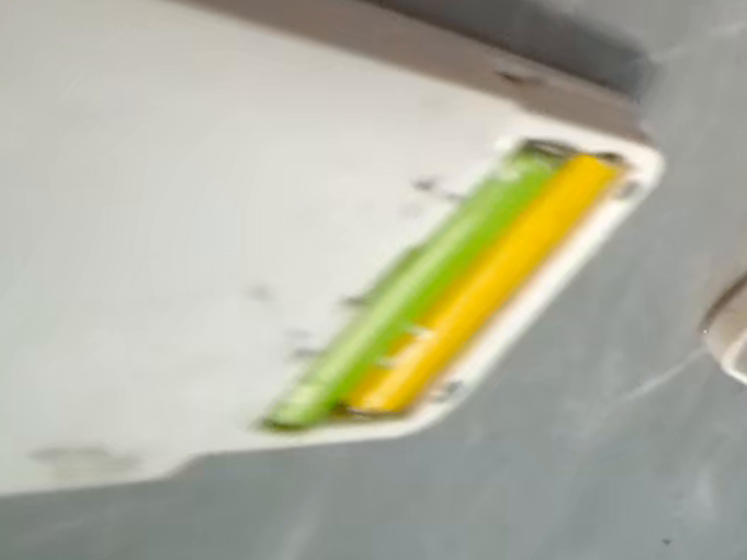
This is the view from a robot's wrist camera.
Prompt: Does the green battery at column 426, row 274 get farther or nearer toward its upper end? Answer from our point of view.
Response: Nearer

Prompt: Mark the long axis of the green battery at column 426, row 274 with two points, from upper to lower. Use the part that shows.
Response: column 551, row 143 and column 278, row 429

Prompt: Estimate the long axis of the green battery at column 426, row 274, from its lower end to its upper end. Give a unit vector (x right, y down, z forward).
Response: x=0.56, y=-0.73, z=-0.39

